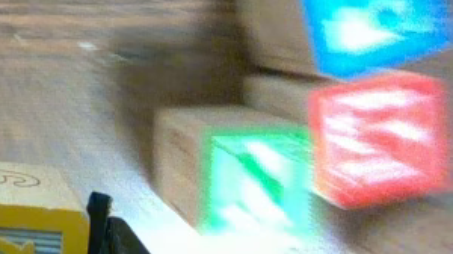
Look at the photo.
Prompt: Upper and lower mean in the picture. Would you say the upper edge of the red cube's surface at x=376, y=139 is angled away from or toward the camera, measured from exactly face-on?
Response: toward the camera

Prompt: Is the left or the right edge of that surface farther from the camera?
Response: the right edge

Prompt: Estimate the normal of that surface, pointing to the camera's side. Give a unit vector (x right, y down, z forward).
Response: x=0.46, y=0.24, z=-0.85

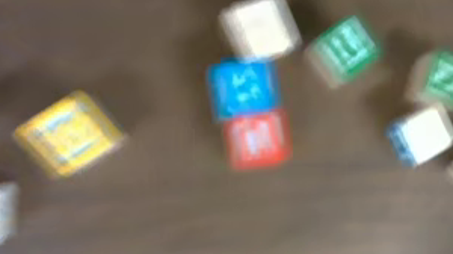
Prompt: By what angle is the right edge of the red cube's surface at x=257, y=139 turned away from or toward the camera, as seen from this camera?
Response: away from the camera by 4 deg

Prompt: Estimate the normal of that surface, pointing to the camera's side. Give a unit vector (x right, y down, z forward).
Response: x=0.01, y=-0.05, z=-1.00

